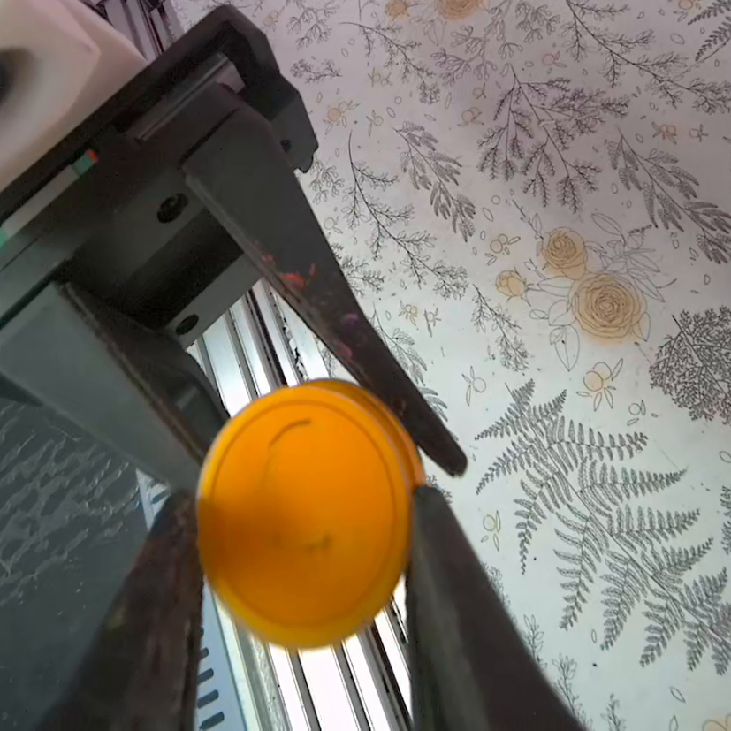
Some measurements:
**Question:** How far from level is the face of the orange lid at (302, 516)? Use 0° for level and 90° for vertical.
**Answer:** 21°

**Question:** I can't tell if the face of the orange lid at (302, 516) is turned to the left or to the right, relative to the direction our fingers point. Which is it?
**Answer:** Left

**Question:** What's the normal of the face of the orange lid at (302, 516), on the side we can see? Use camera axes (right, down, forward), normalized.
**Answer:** (-0.02, 0.01, -1.00)

